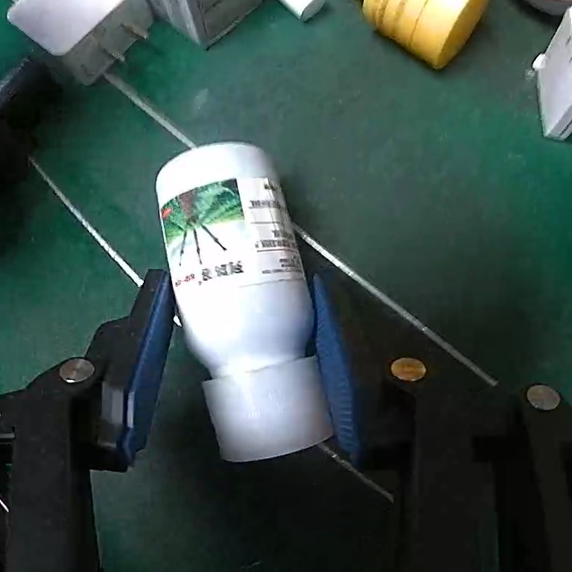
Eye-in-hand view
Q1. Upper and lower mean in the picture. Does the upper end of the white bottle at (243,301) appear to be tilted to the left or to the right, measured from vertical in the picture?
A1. Left.

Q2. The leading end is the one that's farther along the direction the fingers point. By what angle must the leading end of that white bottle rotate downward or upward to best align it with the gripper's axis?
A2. Turn it down by 52 deg.

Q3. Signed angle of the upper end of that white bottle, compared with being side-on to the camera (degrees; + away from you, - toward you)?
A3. 7

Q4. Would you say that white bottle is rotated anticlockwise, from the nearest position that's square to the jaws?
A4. Yes.

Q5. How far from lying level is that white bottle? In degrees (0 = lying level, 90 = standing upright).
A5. 3 deg.

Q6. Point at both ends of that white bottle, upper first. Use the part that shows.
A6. (212,142) and (276,458)

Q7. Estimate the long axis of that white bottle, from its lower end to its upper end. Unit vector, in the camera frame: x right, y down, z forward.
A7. x=-0.22, y=-0.97, z=0.12

